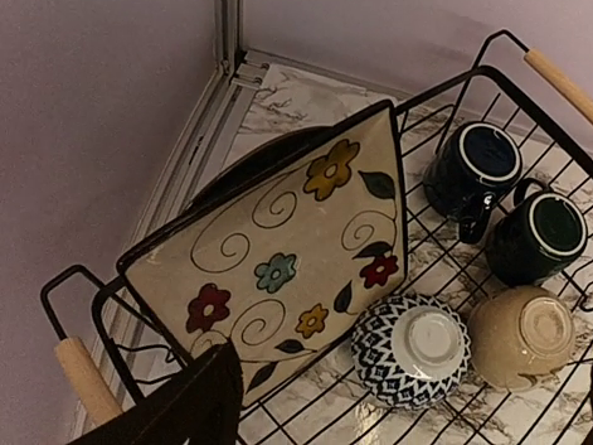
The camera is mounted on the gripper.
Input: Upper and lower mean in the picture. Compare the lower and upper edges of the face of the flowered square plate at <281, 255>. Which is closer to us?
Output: upper
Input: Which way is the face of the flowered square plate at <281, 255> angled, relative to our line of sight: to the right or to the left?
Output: right
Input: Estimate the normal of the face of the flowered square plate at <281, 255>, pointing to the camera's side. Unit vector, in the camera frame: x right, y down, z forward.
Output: [0.57, 0.49, -0.65]
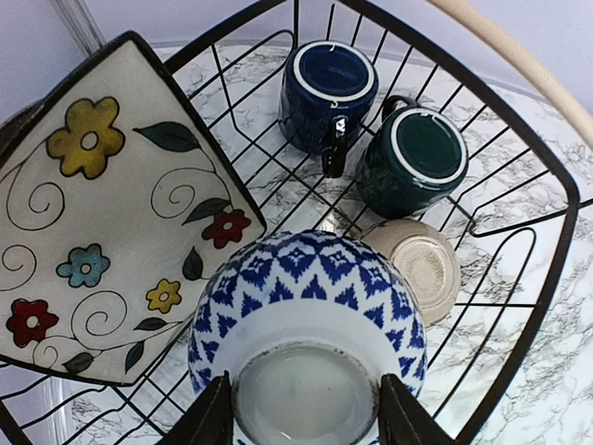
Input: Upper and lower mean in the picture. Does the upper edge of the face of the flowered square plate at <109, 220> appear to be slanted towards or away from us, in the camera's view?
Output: towards
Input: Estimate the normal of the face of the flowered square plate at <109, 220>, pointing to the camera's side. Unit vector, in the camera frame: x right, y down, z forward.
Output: [0.70, 0.49, -0.52]
